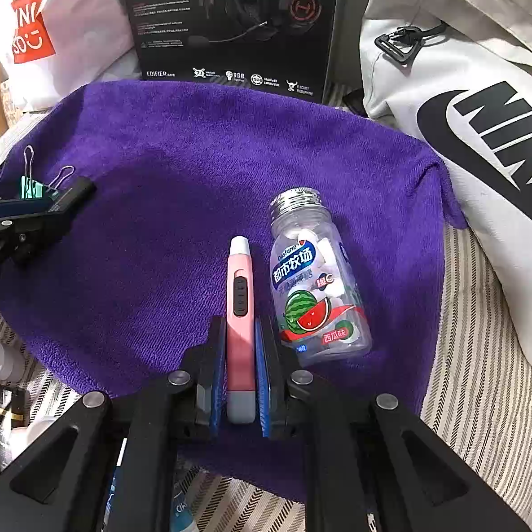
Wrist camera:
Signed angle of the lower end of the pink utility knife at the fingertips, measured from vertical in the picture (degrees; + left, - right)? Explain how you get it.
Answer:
Ends: lower 240,423; upper 240,236
Result: 0
